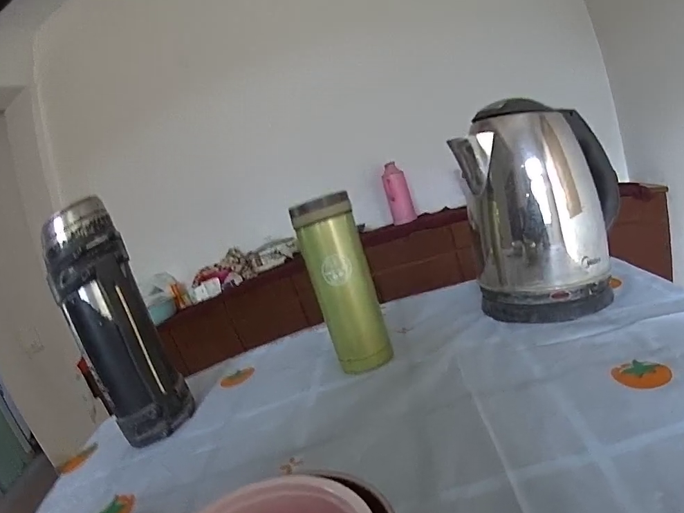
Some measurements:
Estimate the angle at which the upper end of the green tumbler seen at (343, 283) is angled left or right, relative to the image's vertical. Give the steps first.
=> Ends: upper (316, 198); lower (371, 369)
Result: 18 deg left
